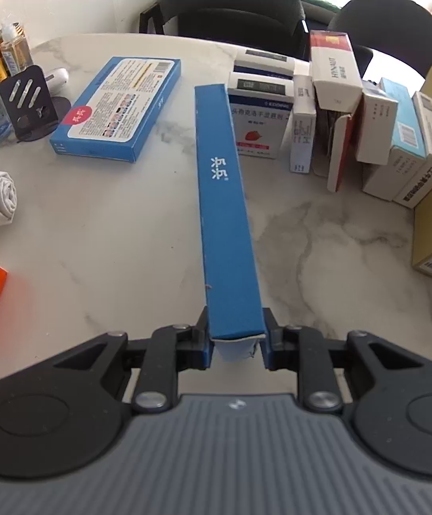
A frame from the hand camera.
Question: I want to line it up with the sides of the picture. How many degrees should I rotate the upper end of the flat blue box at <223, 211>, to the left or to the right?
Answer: Turn it 6 degrees to the right

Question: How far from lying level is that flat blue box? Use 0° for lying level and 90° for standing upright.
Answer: 4 degrees

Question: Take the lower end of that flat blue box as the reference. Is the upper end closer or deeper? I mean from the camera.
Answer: Deeper

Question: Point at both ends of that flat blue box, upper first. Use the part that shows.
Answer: <210, 84> and <238, 338>

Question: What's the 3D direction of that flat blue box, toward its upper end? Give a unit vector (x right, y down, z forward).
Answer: [-0.08, -0.90, 0.43]

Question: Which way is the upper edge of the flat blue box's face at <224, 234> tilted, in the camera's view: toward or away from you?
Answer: Away from me

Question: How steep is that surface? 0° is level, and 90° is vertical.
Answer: 9 degrees

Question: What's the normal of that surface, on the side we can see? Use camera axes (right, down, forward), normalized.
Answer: [-0.11, -0.42, -0.90]

